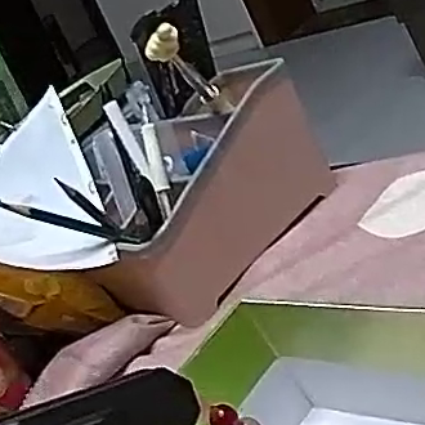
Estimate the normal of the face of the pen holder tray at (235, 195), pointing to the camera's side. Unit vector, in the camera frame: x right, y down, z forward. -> (0.60, 0.06, -0.80)
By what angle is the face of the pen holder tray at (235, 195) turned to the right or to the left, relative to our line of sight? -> 39 degrees right
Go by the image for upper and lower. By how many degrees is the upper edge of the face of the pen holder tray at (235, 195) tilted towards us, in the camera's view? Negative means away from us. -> 3
